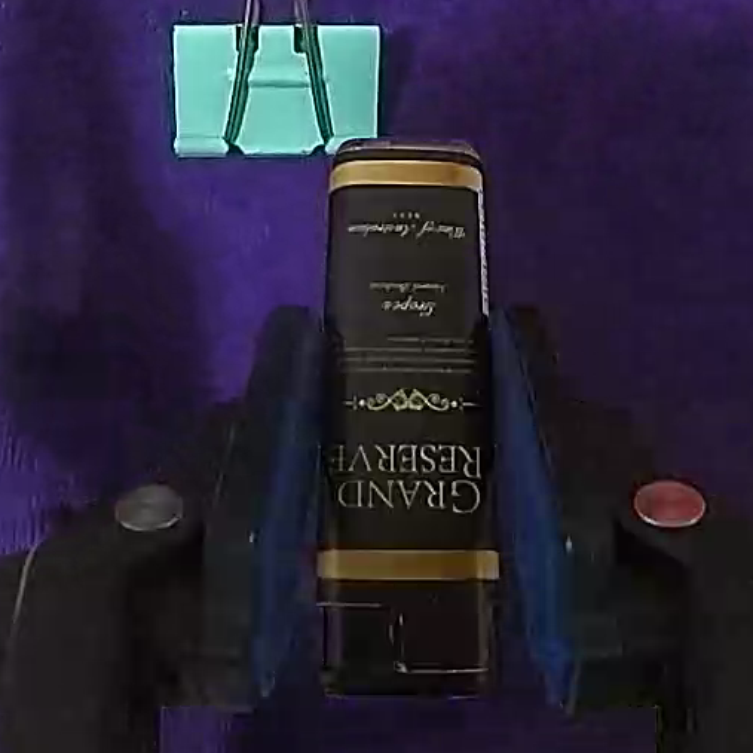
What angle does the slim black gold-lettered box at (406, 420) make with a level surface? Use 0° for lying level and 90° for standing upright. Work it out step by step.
Ends: upper (401, 143); lower (411, 694)
Axis, lower to upper (right, down, forward): x=0.00, y=-0.97, z=0.22
Up: x=0.06, y=-0.25, z=-0.97
Result: 2 degrees

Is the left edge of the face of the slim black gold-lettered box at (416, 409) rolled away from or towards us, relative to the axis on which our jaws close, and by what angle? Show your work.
Normal (right, down, forward): x=0.00, y=-0.22, z=-0.97
Line between the fingertips: x=1.00, y=0.01, z=-0.01
Result: 1 degree towards us

